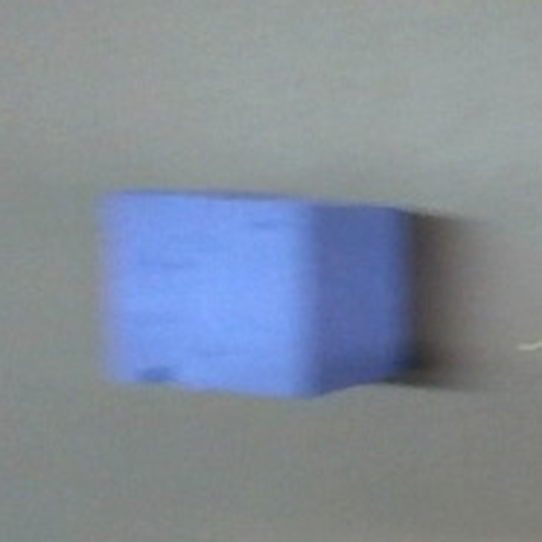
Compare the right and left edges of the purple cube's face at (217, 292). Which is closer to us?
Right.
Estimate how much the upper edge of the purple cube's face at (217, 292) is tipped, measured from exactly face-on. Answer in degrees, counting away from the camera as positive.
-7
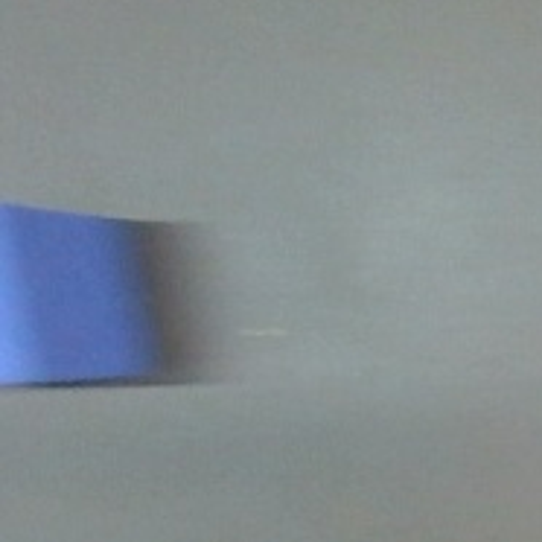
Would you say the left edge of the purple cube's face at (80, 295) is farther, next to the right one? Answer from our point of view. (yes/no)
No.
